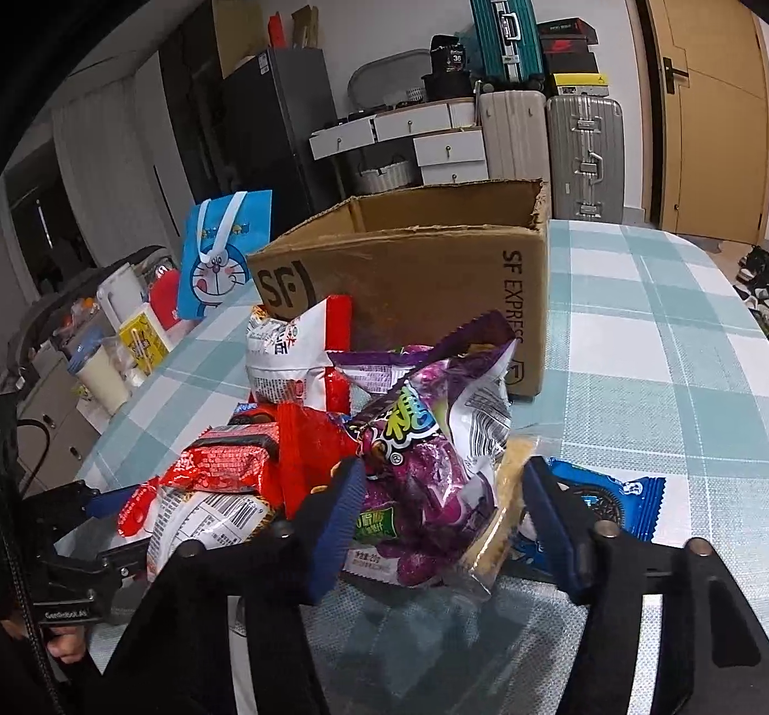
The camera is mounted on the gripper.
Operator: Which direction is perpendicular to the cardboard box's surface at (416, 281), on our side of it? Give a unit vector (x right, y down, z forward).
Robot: (-0.45, 0.61, -0.65)
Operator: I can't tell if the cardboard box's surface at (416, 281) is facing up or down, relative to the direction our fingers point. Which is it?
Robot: down
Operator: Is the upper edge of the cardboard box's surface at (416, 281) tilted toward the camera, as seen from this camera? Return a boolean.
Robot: true
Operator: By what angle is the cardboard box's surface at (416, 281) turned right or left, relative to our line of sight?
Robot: left by 26°
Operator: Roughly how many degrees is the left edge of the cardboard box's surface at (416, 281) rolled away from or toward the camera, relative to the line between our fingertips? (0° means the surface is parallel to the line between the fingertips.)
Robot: away by 19°
